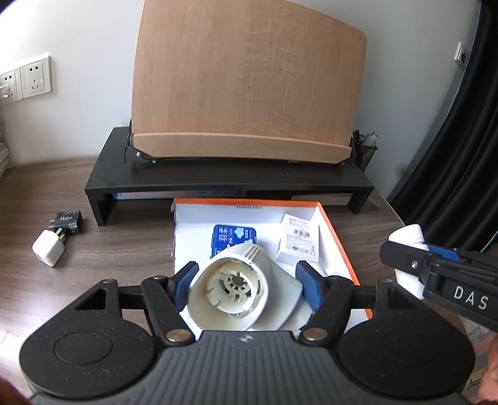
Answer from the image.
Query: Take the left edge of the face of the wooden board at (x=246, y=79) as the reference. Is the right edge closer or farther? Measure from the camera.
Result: Farther
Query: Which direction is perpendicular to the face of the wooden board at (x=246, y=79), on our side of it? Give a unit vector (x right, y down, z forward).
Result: [0.28, 0.46, -0.84]
